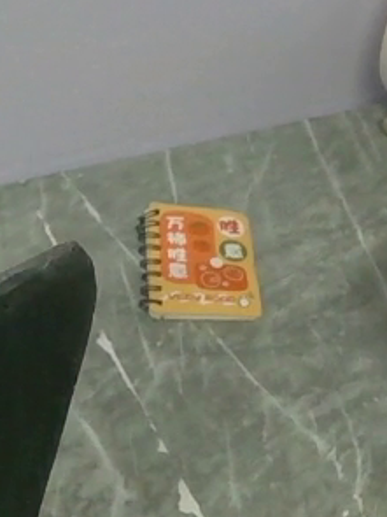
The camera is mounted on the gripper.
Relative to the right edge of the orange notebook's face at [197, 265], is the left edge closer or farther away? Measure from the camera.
closer
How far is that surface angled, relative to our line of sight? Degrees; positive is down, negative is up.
-39
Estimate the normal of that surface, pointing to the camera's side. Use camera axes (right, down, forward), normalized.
(0.20, -0.63, -0.75)
